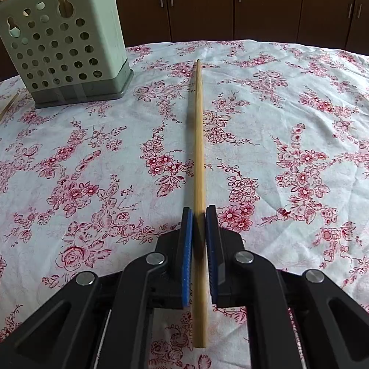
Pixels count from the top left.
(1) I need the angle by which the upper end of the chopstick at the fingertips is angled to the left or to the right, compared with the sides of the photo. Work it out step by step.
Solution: Ends: upper (198, 59); lower (201, 347)
Result: 1° to the left
